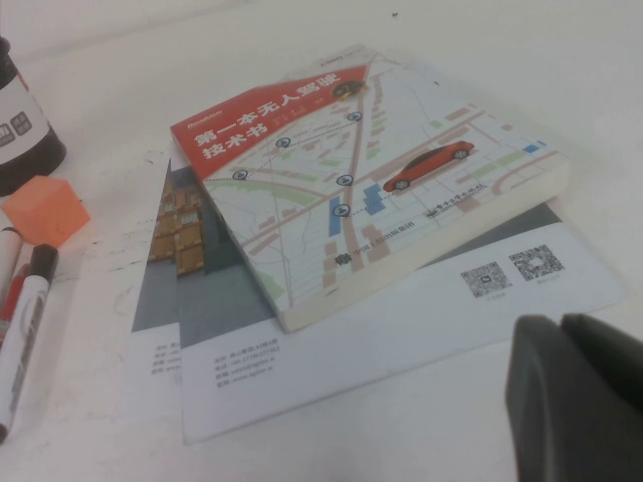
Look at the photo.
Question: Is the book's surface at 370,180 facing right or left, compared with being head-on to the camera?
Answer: left

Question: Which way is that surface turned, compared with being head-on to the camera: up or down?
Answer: up

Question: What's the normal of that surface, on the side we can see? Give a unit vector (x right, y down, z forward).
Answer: [-0.21, -0.78, -0.59]

